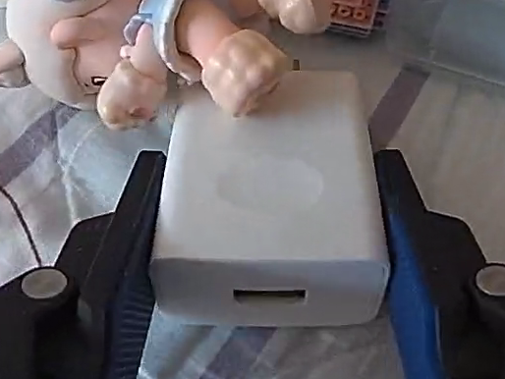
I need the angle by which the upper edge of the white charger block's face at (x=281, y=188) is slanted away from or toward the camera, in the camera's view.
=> 38 deg away from the camera
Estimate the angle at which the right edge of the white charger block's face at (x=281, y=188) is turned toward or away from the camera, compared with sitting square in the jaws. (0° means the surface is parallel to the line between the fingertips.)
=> 1 deg toward the camera
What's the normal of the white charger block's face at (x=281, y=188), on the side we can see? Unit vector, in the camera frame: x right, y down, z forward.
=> x=-0.02, y=-0.61, z=-0.79
